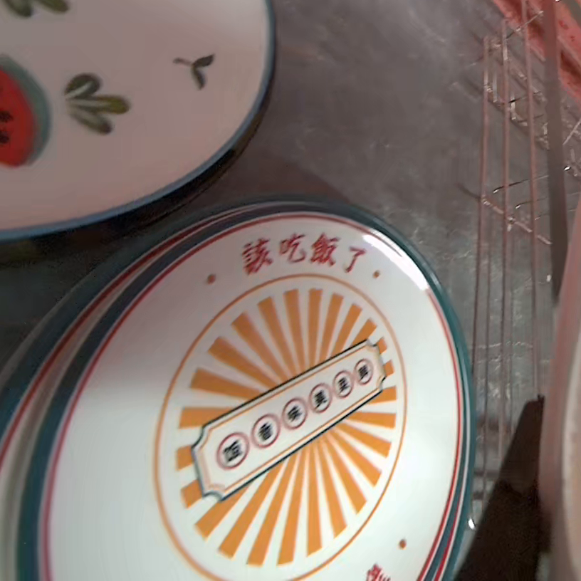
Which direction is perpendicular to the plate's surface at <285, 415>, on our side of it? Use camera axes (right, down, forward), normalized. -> (0.56, -0.19, -0.81)
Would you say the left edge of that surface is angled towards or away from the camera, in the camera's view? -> Towards.
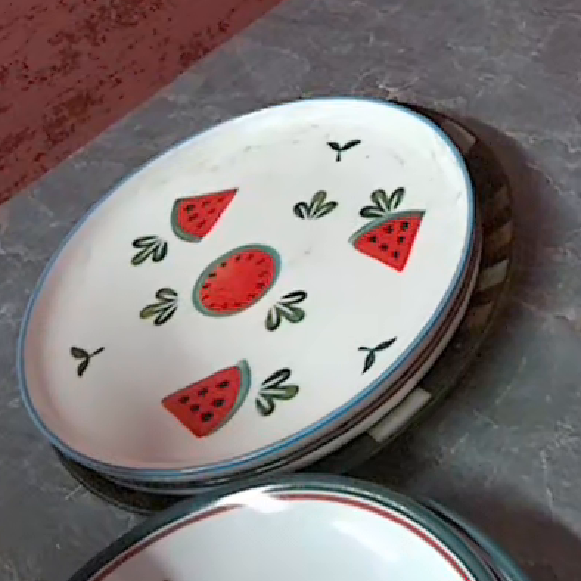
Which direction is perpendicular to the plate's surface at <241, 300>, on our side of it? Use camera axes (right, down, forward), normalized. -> (-0.35, -0.67, -0.65)
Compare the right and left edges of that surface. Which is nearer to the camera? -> Right.
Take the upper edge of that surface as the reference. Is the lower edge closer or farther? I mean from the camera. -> Closer.
